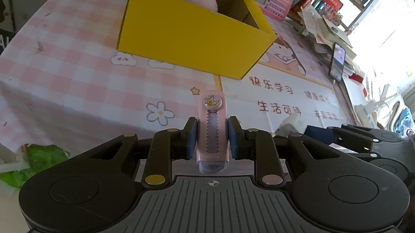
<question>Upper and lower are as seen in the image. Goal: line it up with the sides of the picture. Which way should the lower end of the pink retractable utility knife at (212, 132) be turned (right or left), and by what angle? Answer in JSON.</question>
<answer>{"turn": "none", "degrees": 0}</answer>
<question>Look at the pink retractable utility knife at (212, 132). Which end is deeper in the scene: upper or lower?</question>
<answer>the upper end</answer>
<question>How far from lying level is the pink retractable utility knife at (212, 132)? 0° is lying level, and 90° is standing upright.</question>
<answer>15 degrees</answer>
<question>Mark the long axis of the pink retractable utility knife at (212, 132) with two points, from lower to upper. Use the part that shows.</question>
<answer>(212, 173) and (213, 90)</answer>
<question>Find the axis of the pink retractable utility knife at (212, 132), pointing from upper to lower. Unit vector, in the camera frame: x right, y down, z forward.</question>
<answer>x=-0.02, y=0.96, z=-0.28</answer>
